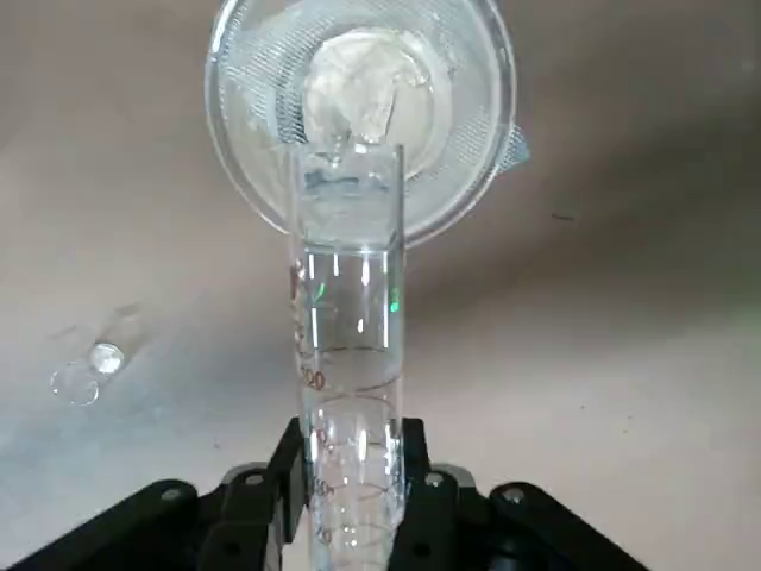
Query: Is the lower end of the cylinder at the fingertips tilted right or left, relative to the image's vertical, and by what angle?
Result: Right by 4 degrees.
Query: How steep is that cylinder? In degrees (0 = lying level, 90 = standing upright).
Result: 9 degrees.
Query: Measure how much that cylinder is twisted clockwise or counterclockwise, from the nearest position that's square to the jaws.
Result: Counterclockwise by 3 degrees.
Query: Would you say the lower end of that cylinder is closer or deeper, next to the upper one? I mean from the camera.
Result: Deeper.
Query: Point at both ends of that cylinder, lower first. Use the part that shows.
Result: 366,569 and 332,142
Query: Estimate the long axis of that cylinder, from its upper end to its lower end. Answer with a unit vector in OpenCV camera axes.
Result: x=0.06, y=0.98, z=0.17
